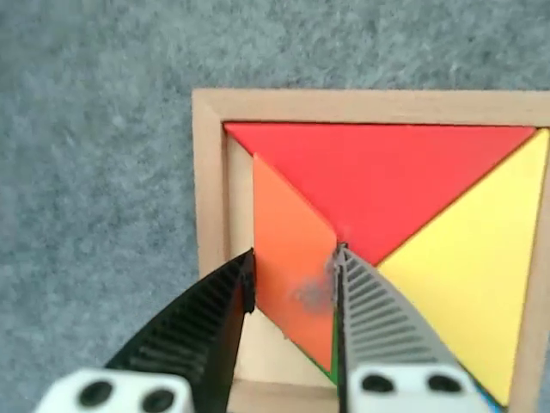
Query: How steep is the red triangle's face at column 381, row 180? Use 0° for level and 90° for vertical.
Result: 1°
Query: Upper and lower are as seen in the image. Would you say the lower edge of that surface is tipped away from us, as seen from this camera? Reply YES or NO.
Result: YES
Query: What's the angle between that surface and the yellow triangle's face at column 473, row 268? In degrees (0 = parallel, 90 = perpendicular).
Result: 1°
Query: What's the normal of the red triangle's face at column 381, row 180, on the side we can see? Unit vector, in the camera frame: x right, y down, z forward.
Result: [-0.12, 0.21, -0.97]
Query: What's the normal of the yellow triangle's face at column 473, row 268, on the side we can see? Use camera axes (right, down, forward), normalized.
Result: [-0.11, 0.21, -0.97]
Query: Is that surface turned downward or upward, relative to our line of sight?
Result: downward
